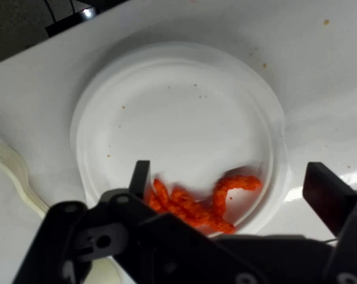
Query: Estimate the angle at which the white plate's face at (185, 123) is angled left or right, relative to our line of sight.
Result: Left by 4 degrees.
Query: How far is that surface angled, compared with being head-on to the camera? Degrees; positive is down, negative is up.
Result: 14
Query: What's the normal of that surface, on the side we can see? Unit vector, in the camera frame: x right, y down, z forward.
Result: x=-0.09, y=0.30, z=-0.95
